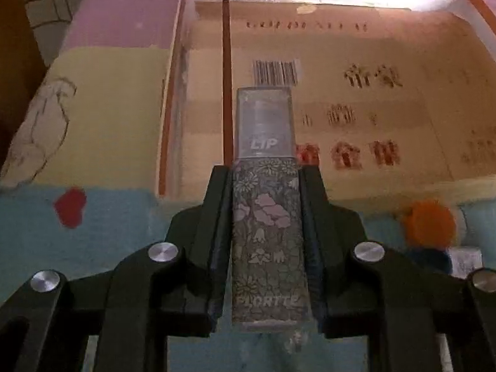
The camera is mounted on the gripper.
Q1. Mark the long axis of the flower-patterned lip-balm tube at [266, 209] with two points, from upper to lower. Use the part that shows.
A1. [261, 87] and [271, 330]

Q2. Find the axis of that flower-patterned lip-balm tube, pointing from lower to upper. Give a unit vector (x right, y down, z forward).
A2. (-0.01, -0.93, 0.36)

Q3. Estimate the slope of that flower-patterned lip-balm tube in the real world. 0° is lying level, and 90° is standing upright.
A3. 8 degrees

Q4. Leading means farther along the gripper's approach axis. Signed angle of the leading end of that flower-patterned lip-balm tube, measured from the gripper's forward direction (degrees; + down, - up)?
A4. -37

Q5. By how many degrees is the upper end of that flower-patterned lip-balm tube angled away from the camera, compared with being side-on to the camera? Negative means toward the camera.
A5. 19

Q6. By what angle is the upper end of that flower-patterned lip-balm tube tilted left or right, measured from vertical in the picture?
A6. Left by 2 degrees

